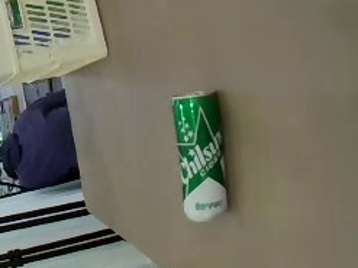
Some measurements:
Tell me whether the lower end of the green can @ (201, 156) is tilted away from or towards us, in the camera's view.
Away
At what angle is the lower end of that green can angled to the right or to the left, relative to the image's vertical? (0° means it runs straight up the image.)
5° right
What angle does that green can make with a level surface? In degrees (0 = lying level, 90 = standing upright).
1°
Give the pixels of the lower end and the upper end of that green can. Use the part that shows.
(206, 221) and (194, 93)
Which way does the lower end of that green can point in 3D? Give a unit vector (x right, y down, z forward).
[0.11, 0.99, 0.11]
